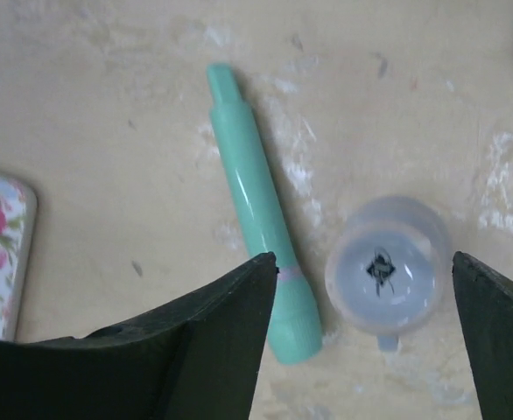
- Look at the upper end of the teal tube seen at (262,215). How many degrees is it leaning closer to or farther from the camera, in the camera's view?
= Farther by 7°.
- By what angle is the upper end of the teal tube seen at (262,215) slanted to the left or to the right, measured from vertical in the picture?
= Left by 19°.
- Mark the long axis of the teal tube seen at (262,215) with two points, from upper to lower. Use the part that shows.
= (211,64) and (312,357)
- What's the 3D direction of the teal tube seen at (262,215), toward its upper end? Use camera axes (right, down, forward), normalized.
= (-0.31, -0.94, 0.13)
